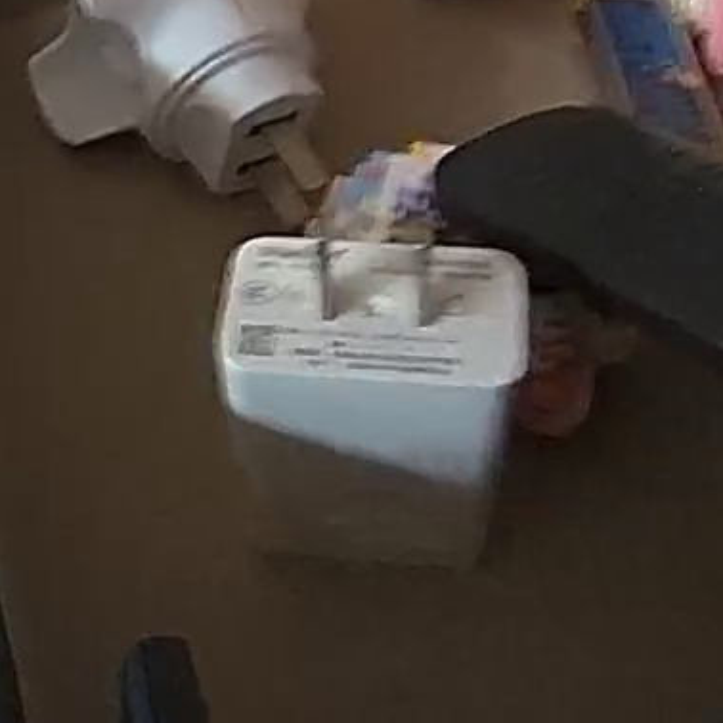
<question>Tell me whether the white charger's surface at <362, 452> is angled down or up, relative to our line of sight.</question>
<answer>down</answer>
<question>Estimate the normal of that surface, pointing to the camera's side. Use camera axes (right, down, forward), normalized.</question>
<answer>(-0.06, 0.75, -0.65)</answer>
